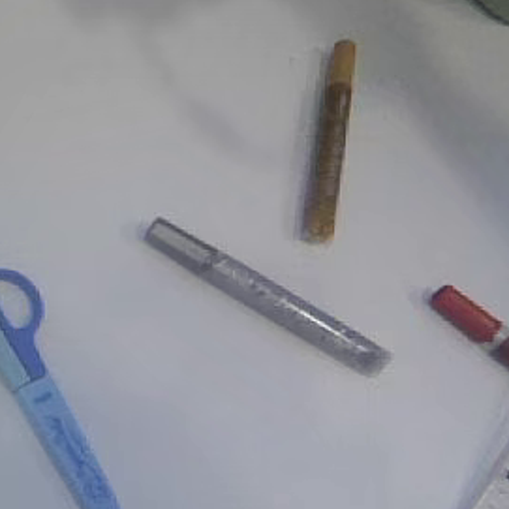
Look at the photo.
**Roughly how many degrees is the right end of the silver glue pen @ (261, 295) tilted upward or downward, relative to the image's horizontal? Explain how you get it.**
Ends: right (383, 368); left (149, 227)
Result: down by 31 degrees

